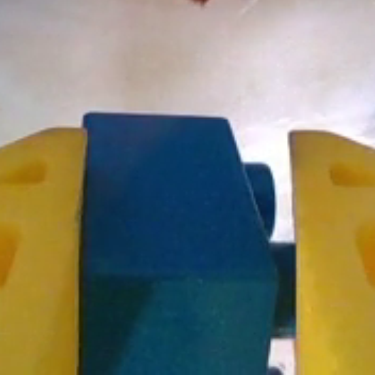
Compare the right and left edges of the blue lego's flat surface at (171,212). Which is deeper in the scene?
Right
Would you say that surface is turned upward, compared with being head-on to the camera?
Yep
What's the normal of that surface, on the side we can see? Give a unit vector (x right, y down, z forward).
[0.13, -0.78, -0.61]
